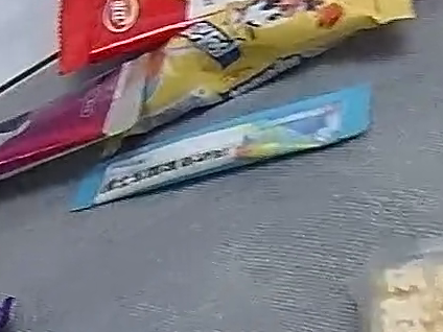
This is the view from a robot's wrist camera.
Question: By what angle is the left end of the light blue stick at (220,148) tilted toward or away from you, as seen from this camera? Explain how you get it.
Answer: Ends: left (69,195); right (374,106)
Axis, right to left (right, down, forward): x=-0.90, y=0.25, z=0.35
Result: Away by 21°.

